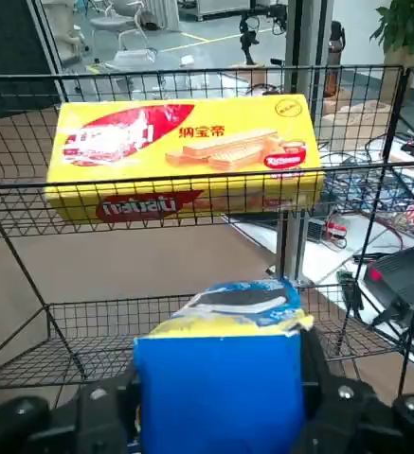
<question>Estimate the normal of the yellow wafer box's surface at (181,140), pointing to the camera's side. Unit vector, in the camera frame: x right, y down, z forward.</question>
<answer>(-0.08, -0.50, -0.86)</answer>
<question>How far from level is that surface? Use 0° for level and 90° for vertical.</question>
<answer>21°.</answer>
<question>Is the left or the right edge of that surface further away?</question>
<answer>The left edge.</answer>
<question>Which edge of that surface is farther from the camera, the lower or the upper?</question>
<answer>The upper edge.</answer>
